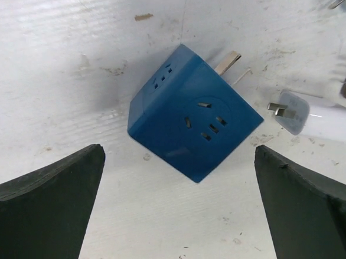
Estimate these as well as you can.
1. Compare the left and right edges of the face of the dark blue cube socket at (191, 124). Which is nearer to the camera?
the left edge
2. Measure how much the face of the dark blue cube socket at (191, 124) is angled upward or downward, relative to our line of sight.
downward by 22 degrees
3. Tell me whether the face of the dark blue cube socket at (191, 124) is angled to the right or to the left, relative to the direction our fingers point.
to the right
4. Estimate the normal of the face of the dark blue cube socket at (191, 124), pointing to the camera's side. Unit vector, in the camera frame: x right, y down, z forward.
x=0.10, y=0.39, z=-0.91
